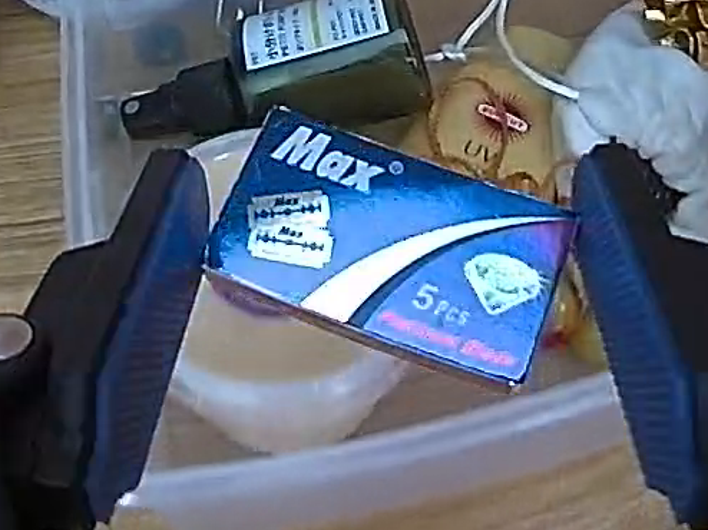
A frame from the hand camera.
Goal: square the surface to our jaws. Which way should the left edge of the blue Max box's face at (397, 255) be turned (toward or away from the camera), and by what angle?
Turn it 1° toward the camera.
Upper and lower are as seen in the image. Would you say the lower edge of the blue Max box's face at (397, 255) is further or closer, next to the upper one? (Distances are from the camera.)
Closer.
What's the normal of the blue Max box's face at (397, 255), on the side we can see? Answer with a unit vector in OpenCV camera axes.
[-0.04, -0.17, -0.98]
